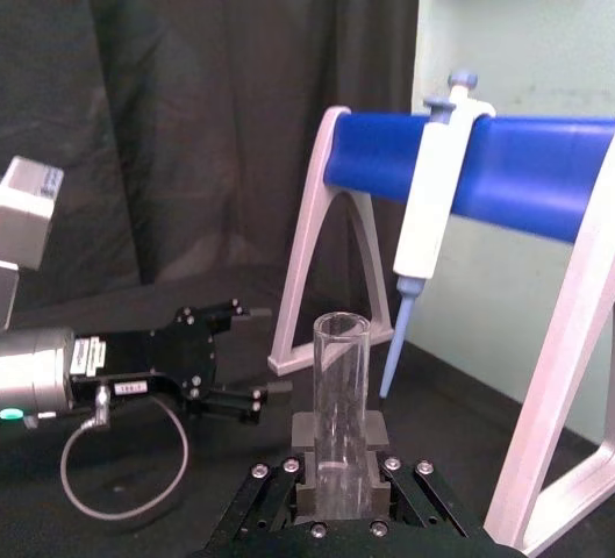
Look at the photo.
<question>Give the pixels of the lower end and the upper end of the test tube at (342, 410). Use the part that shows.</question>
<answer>(341, 519) and (342, 312)</answer>
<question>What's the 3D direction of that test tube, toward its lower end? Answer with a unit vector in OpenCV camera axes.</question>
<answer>(0.02, 0.96, 0.27)</answer>
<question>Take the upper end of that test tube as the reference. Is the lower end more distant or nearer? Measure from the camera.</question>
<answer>more distant</answer>
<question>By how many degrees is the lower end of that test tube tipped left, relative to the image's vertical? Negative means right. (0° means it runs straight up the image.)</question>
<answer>0</answer>
